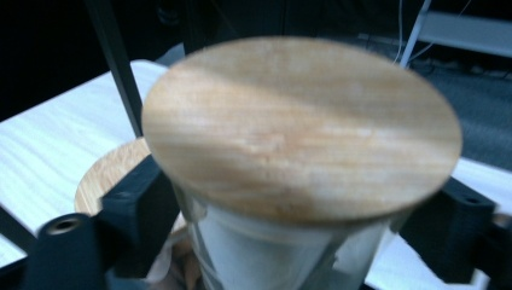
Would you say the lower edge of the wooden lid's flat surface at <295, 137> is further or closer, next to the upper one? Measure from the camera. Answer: Closer
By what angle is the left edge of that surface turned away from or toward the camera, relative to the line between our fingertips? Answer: Away by 2°
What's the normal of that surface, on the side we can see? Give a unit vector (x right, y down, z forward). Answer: (-0.03, -0.67, -0.74)
